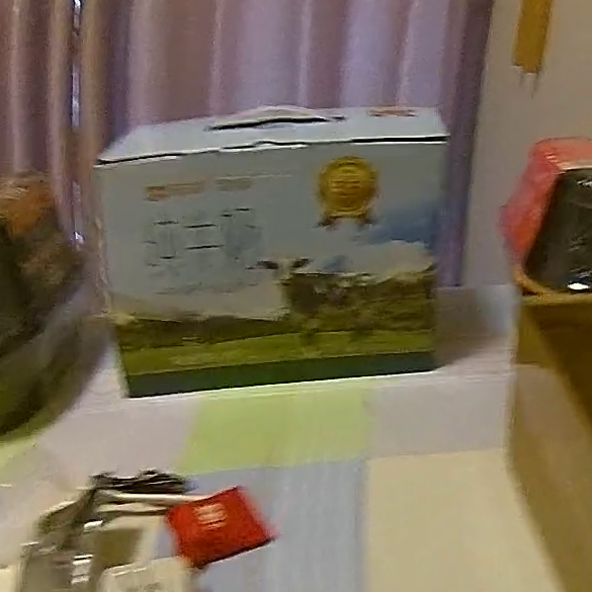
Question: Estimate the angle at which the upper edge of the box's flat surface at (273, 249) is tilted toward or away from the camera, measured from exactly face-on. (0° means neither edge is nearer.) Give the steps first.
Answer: Normal (right, down, forward): x=-0.06, y=0.41, z=-0.91
Result: toward by 21°

